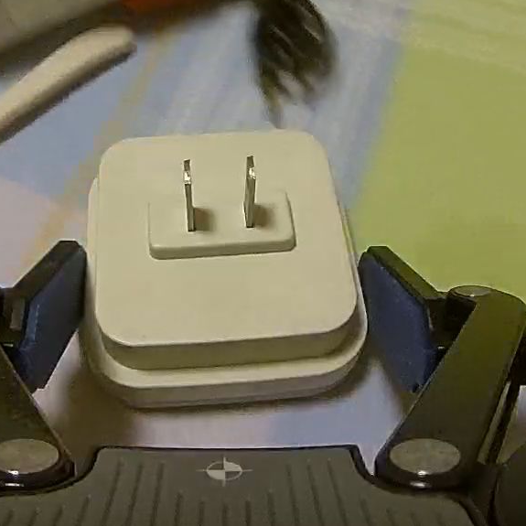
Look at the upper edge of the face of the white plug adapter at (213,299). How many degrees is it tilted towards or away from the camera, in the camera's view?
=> 26 deg away from the camera
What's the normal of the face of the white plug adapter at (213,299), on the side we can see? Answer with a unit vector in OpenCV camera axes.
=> [0.01, -0.48, -0.87]
